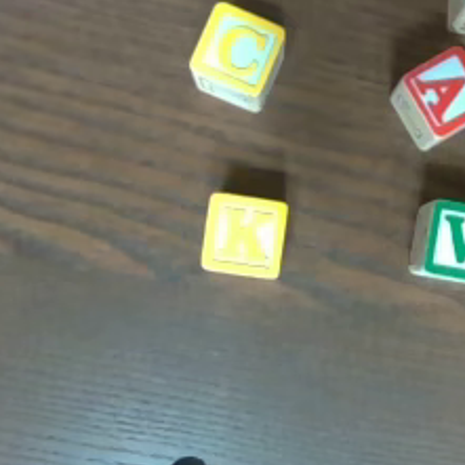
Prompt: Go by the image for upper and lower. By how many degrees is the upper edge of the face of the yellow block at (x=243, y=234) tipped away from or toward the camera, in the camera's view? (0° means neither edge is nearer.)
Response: 3° away.

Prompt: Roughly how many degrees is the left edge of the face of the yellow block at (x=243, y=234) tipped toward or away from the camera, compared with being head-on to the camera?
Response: 2° away.

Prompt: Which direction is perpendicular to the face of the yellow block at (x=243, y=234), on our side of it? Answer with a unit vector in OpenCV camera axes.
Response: x=-0.06, y=-0.05, z=-1.00

